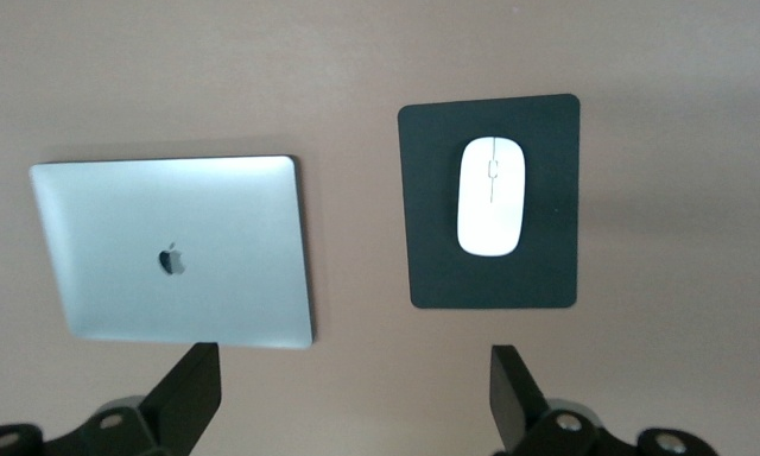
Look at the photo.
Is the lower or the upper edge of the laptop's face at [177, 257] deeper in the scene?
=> the lower edge
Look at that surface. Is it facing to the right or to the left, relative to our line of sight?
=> to the left
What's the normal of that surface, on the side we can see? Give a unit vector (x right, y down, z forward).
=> (-0.16, 0.31, -0.94)
